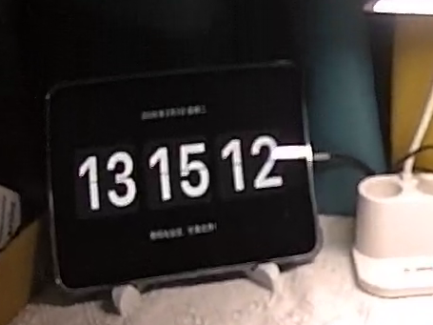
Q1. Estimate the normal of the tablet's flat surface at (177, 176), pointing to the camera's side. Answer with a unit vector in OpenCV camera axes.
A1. (0.02, -0.16, -0.99)

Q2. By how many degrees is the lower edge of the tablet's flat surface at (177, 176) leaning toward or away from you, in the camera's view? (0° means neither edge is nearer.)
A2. 8 degrees toward

